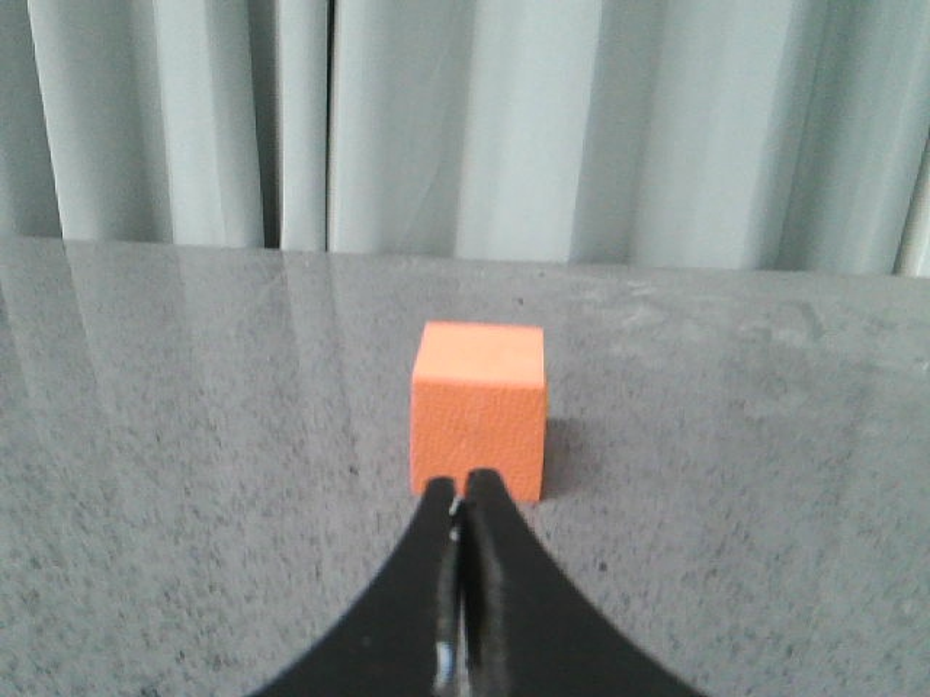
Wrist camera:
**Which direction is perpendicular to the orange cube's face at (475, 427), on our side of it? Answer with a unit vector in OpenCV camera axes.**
x=-0.08, y=0.42, z=-0.91

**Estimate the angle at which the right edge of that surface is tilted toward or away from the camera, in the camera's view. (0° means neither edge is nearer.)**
toward the camera by 4°

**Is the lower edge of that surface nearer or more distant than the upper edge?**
more distant

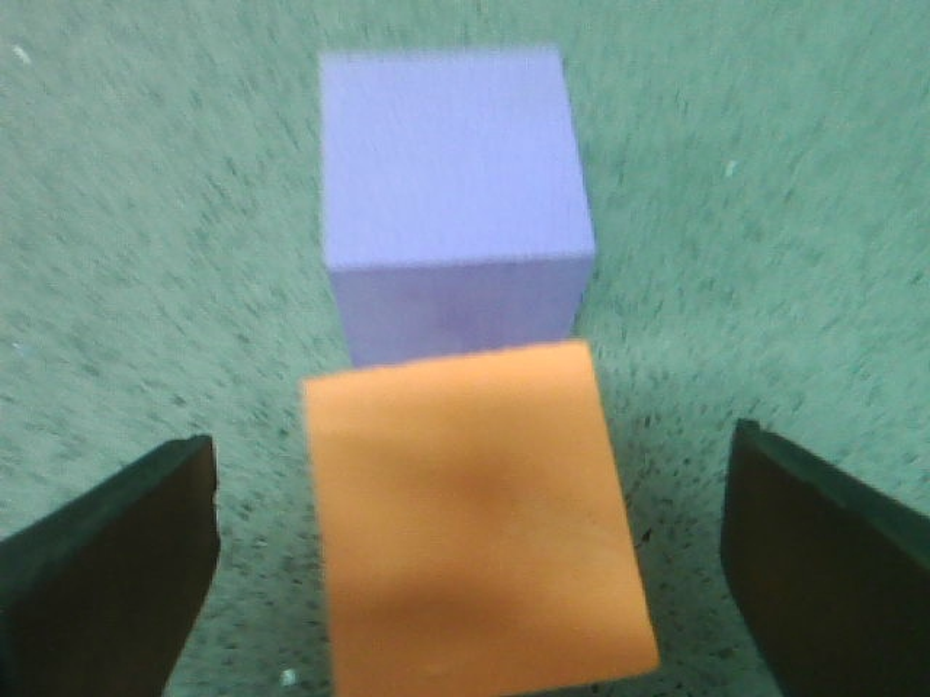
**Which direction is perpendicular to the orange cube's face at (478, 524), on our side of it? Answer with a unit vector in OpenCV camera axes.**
x=0.00, y=-0.42, z=-0.91

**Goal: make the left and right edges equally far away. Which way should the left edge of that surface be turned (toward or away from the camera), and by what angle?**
turn it away from the camera by 1°

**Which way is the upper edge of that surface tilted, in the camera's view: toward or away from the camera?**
away from the camera

